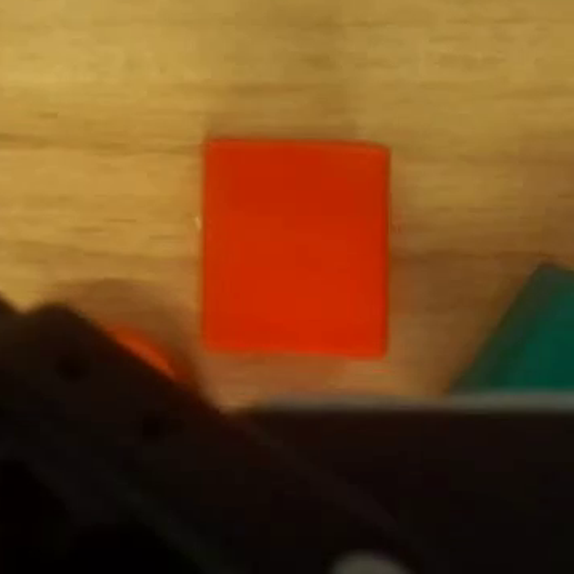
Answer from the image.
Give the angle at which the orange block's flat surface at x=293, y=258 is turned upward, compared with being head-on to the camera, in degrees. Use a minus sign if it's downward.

-8

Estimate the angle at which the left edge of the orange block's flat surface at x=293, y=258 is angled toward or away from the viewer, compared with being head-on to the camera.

1 deg toward

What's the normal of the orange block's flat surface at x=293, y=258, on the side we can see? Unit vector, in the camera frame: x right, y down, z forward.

[0.01, 0.16, -0.99]

